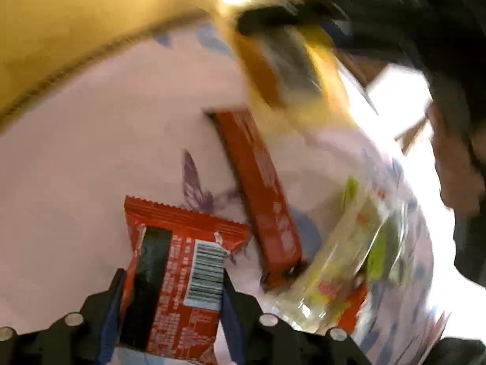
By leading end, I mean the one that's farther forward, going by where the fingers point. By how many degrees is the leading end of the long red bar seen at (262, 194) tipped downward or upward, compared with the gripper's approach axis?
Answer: upward by 60 degrees
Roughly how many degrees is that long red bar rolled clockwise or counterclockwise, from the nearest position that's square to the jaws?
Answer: counterclockwise by 17 degrees
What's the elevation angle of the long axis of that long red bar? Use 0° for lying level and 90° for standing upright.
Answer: 1 degree
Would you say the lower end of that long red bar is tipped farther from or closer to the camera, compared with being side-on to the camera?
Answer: closer to the camera
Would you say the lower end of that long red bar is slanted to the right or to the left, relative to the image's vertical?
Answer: to the right
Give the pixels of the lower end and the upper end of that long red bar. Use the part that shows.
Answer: (290, 285) and (225, 107)
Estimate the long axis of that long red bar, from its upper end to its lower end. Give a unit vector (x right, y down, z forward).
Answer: (0.33, 0.90, -0.27)
